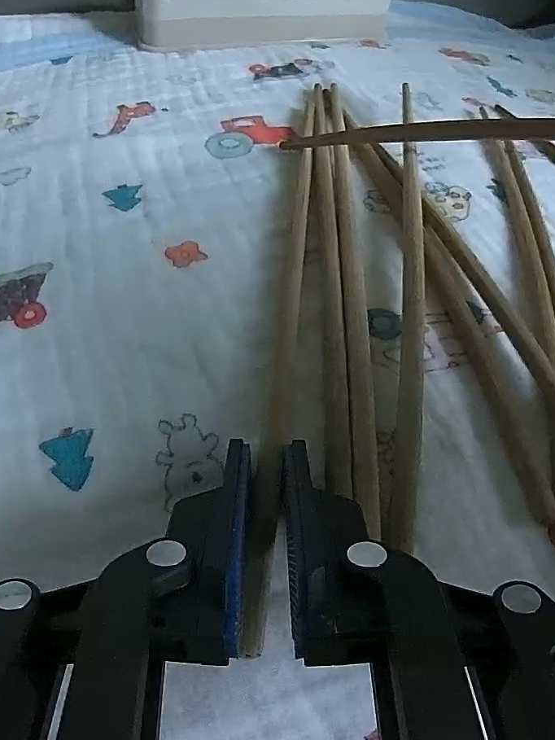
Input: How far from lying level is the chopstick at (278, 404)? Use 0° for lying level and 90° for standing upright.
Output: 1 degree
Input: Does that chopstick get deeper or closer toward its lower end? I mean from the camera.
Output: Closer
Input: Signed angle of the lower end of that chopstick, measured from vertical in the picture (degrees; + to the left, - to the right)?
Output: 7
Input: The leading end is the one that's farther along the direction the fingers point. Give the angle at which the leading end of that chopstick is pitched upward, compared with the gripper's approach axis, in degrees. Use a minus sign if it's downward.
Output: 37
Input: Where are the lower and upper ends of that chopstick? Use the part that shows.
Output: (247, 657) and (306, 149)
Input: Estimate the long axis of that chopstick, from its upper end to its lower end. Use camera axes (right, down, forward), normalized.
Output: x=-0.10, y=0.84, z=-0.54
